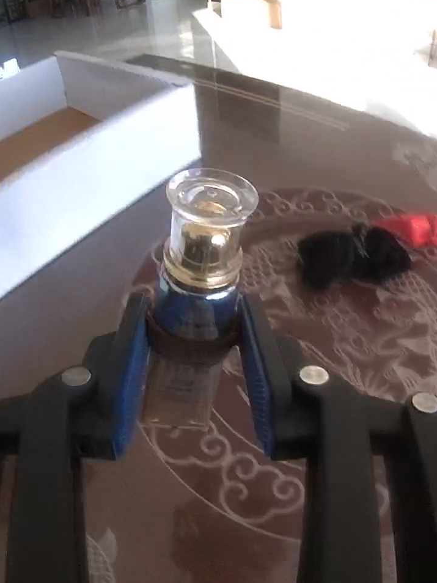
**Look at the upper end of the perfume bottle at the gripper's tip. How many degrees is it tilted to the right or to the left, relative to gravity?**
19 deg to the right

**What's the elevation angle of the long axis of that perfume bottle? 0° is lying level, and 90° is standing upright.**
59 deg

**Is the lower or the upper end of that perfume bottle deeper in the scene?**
the lower end

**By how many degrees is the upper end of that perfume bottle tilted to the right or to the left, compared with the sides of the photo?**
10 deg to the right

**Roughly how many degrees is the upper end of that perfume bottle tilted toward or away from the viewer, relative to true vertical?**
26 deg away from the viewer

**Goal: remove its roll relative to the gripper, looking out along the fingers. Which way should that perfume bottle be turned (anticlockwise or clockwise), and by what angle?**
turn it 8 deg anticlockwise

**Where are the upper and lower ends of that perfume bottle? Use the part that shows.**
x=221, y=170 and x=176, y=430

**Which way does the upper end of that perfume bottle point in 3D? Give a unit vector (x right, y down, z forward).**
x=0.16, y=-0.89, z=-0.42

